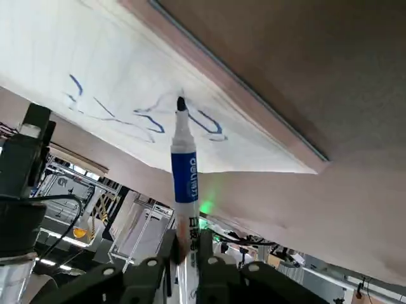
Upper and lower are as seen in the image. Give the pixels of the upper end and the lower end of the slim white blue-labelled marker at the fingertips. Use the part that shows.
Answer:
column 180, row 97 and column 191, row 303
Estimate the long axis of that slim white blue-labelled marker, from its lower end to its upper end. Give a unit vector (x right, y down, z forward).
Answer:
[-0.04, -0.98, -0.18]
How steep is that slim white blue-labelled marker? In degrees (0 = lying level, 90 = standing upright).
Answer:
52°
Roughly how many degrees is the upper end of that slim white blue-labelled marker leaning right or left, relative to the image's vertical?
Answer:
3° left
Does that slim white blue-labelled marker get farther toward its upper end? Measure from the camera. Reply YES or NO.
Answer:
NO
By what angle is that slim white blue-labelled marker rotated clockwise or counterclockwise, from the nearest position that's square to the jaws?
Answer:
1° counterclockwise
